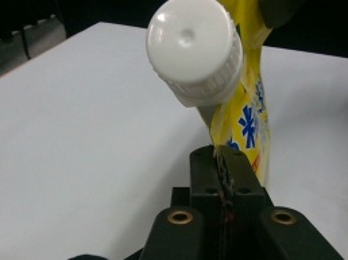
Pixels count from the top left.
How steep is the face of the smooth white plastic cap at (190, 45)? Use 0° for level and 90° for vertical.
47°
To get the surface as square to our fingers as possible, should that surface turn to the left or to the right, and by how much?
Turn it 1° right
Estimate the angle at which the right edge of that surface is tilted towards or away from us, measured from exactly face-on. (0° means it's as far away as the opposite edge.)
1° towards
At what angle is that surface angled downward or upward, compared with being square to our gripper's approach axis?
16° up
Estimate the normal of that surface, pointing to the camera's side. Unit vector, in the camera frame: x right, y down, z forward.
(-0.07, -0.07, -1.00)
